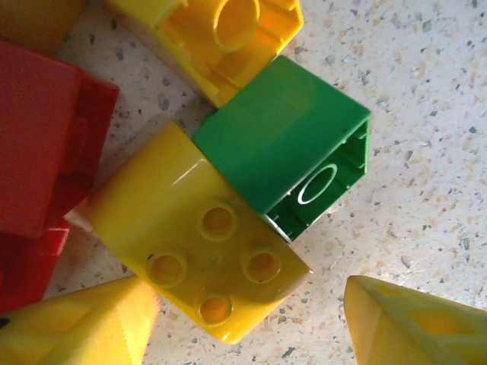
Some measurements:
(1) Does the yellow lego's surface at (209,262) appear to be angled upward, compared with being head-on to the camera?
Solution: No
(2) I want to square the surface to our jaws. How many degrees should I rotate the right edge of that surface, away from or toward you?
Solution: Turn it 11 degrees toward me
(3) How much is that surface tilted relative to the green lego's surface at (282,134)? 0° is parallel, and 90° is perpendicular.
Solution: 41 degrees
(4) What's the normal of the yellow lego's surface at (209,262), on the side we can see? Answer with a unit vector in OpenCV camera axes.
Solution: x=0.17, y=0.19, z=-0.97
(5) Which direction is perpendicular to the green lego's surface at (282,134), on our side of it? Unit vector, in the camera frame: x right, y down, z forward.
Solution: x=-0.26, y=-0.35, z=-0.90
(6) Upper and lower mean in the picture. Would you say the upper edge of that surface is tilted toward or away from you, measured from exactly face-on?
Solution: Away from me
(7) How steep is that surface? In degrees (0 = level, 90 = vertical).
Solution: 42 degrees
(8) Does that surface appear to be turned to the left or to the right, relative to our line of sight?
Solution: To the left
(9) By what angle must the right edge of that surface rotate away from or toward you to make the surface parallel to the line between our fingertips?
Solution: Turn it 14 degrees away from me
